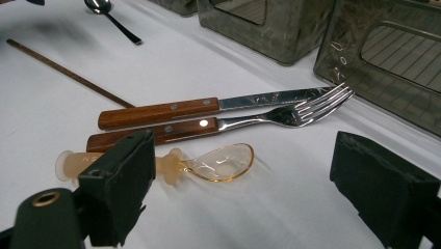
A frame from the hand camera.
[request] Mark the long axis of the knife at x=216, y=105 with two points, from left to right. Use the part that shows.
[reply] x=97, y=121 and x=333, y=91
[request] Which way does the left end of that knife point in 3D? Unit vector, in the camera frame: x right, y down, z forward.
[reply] x=-0.99, y=0.14, z=-0.10
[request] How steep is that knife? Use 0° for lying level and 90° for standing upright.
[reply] 3 degrees
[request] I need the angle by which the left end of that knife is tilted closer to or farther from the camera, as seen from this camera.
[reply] closer by 6 degrees
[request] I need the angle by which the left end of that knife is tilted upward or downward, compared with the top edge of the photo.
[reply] down by 7 degrees
